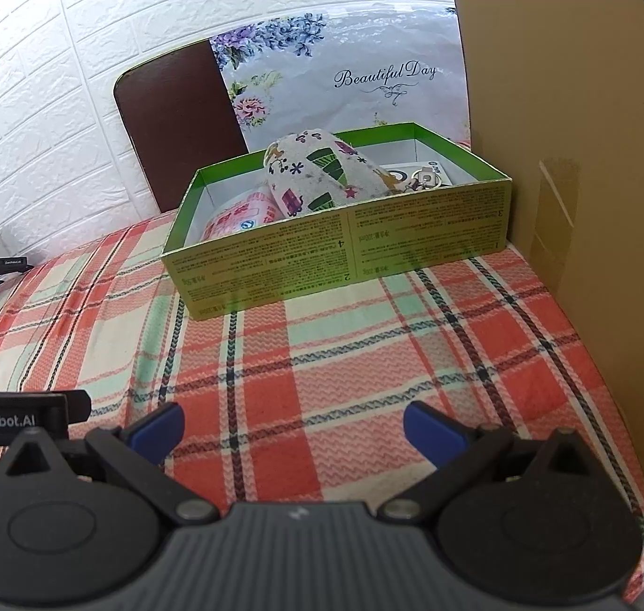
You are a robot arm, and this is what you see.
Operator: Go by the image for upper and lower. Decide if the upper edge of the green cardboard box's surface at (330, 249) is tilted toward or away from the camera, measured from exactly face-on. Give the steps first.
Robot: Normal (right, down, forward): x=0.16, y=0.65, z=-0.74
Result: Toward.
